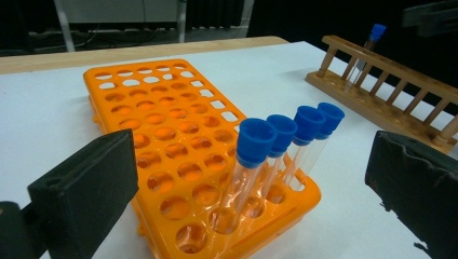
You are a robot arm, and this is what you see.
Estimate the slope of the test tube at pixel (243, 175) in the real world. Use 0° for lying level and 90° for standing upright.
86 degrees

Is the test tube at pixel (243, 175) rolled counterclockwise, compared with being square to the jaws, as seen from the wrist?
No

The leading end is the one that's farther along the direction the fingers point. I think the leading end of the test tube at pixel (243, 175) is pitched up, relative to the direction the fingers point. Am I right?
No

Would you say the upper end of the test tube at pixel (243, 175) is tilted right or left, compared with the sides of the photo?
Right

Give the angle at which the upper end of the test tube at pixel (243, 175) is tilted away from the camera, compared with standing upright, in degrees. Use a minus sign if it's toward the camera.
-4

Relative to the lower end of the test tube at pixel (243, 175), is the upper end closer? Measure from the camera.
Yes

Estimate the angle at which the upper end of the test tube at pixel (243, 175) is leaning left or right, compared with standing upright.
0 degrees

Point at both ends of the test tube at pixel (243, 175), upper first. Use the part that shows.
(263, 120) and (222, 234)

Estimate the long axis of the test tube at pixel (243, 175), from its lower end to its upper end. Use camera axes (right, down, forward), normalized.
(0.16, -0.70, -0.69)

